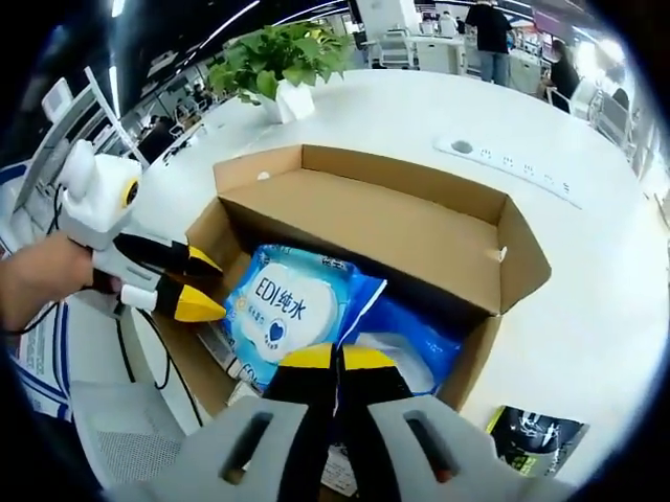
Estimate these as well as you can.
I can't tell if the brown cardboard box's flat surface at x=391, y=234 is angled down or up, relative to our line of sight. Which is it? up
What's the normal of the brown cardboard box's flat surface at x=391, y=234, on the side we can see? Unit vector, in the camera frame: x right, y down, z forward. (0.04, -0.83, -0.55)
